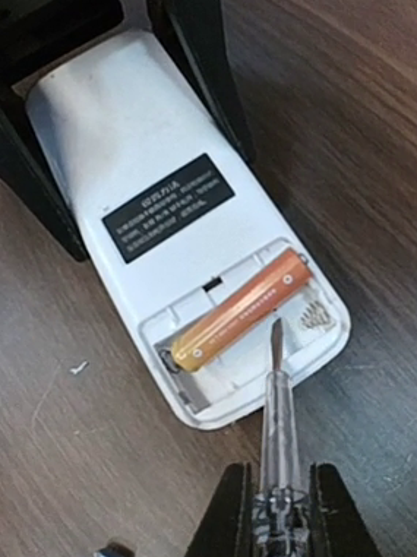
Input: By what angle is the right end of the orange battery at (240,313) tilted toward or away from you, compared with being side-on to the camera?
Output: 4 deg toward
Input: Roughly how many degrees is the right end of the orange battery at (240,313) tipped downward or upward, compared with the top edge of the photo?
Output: 39 deg up
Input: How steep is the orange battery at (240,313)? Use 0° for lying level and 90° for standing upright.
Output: 9 deg
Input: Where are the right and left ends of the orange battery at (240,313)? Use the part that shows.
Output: (303,260) and (177,364)
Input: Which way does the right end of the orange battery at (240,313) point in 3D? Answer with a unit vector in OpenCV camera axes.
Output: (0.77, -0.63, -0.07)
